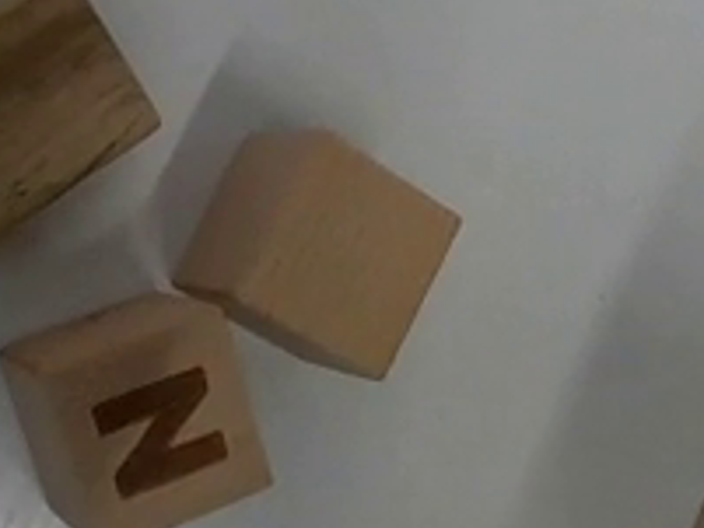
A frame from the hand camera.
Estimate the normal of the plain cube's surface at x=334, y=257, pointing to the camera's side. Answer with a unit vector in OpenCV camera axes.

[0.45, 0.06, -0.89]

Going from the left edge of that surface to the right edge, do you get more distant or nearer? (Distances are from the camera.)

more distant

